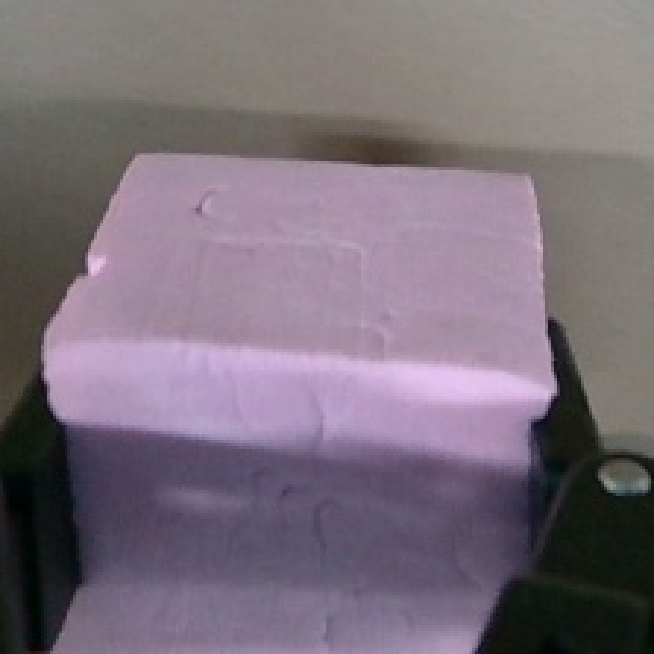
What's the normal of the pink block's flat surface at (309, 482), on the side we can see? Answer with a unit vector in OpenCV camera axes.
x=-0.09, y=0.48, z=-0.87
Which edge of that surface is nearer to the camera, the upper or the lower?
upper
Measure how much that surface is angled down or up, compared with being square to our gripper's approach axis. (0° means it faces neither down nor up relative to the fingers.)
down by 4°
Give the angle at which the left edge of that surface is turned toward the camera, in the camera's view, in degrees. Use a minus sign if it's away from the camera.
-7
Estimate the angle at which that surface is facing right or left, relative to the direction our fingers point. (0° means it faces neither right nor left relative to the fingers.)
left by 3°
